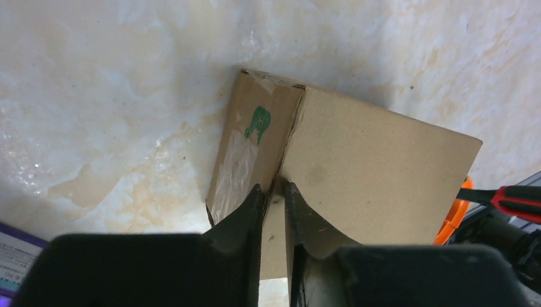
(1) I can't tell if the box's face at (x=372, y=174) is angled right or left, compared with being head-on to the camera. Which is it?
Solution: Right
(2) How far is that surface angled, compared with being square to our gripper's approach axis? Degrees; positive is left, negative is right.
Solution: -27
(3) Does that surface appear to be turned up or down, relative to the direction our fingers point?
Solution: Up
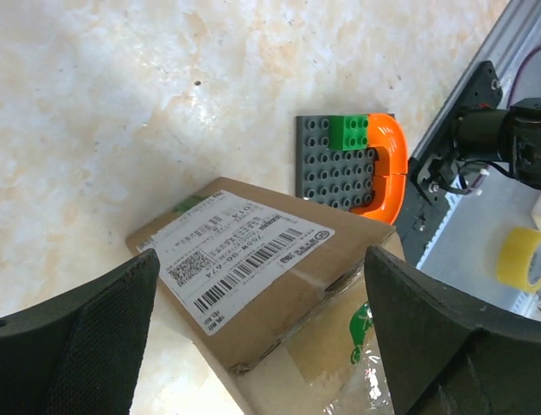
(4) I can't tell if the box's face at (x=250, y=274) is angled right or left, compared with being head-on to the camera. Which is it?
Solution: Left
